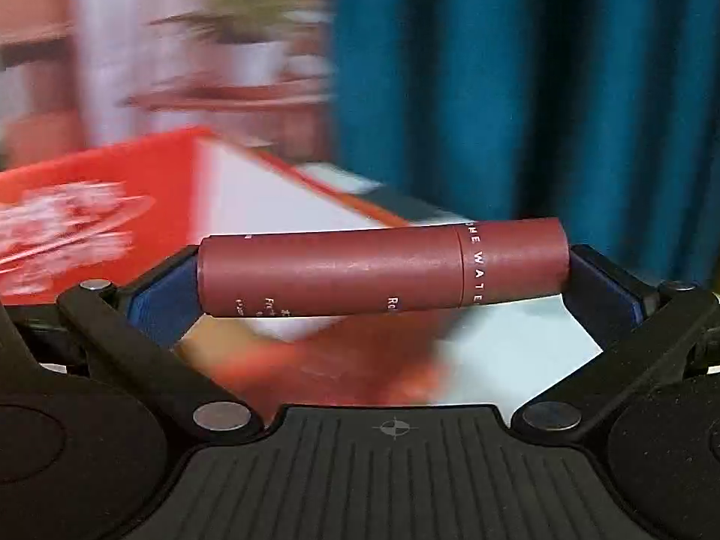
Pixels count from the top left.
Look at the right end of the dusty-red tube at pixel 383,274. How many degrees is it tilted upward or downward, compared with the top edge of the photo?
up by 4 degrees

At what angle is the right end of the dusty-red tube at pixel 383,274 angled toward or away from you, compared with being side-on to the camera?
away by 4 degrees

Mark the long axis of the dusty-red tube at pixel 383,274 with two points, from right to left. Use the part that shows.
570,256 and 196,280

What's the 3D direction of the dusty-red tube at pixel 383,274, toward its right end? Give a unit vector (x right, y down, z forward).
[1.00, -0.06, 0.02]

